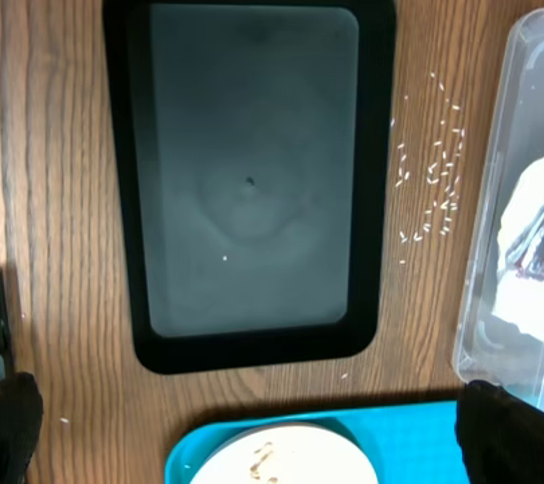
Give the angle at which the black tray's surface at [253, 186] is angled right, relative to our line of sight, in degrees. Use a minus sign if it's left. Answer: 10
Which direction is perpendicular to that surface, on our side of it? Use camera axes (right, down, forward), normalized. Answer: [0.20, 0.25, -0.95]
